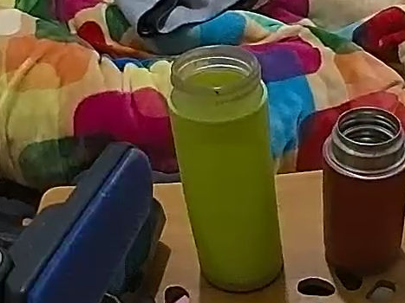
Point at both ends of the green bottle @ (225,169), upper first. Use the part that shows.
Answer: (211,46) and (245,291)
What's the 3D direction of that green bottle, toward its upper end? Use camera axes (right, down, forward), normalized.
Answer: (-0.11, -0.81, -0.58)
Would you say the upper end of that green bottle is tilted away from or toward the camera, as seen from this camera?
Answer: toward the camera
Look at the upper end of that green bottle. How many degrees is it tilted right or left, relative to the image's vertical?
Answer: 8° left
